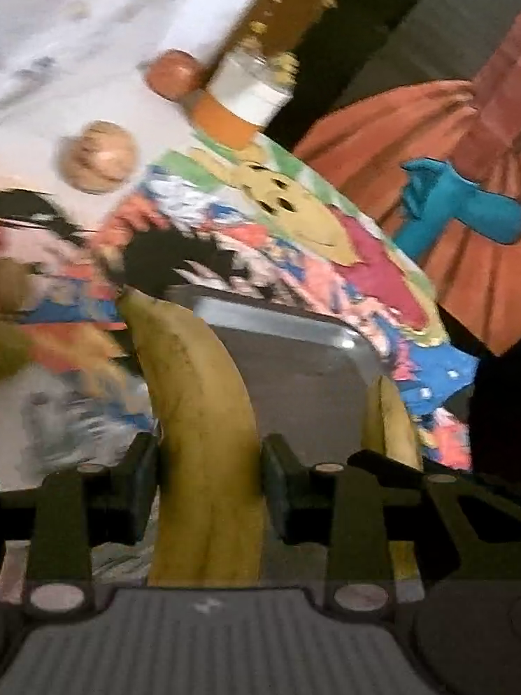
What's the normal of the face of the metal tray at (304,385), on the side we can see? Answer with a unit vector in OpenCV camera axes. (0.57, -0.58, -0.58)
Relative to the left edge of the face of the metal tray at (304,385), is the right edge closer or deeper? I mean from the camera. Deeper.
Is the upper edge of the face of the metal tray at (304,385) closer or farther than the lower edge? Farther.
